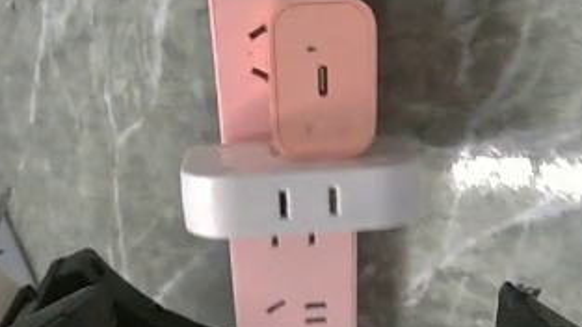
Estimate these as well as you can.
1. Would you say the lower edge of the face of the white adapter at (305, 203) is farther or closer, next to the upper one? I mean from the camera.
Farther
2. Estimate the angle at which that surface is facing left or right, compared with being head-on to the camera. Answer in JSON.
{"direction": "right", "degrees": 4}
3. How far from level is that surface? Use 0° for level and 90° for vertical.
45 deg
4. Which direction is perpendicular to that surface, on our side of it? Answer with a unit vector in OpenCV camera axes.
[0.05, 0.26, -0.96]
